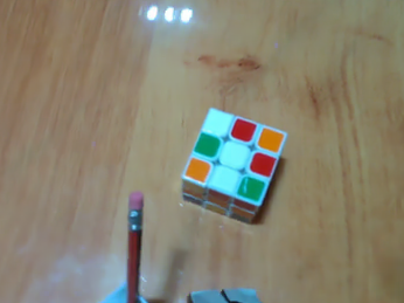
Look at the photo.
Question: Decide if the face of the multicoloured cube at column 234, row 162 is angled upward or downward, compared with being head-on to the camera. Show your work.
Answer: Normal (right, down, forward): [0.04, -0.33, -0.94]
Result: Upward

